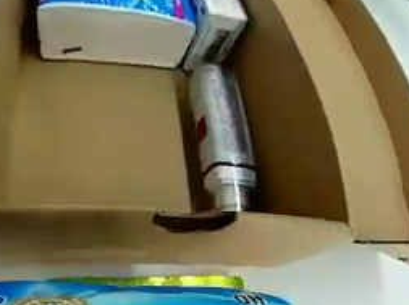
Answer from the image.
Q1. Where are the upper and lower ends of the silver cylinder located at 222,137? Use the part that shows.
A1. 205,64 and 233,211

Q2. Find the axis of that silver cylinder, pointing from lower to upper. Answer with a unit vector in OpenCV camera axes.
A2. (-0.11, -0.89, 0.44)

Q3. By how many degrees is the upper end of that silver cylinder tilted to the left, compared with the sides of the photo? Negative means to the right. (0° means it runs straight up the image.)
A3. 11

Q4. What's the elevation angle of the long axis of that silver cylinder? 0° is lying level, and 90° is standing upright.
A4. 0°

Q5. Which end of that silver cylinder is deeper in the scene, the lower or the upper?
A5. Upper

